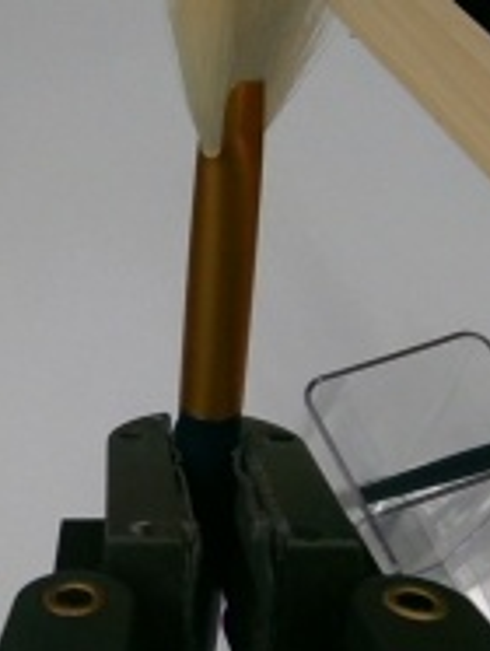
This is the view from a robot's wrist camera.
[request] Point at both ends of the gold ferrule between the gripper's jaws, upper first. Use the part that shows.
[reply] (239, 81) and (210, 419)
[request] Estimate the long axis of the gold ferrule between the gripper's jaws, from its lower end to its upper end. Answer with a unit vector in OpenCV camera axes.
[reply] x=0.09, y=-0.96, z=-0.26
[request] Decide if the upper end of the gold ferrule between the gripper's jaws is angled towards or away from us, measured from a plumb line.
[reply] away from us
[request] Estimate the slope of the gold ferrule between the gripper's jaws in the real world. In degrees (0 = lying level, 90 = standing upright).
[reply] 51°
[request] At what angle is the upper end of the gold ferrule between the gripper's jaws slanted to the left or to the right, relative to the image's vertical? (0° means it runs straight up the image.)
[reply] 5° to the right
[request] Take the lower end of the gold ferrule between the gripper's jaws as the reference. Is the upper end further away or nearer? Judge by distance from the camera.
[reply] nearer
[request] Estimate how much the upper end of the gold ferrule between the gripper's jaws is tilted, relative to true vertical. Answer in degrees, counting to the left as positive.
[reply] 1
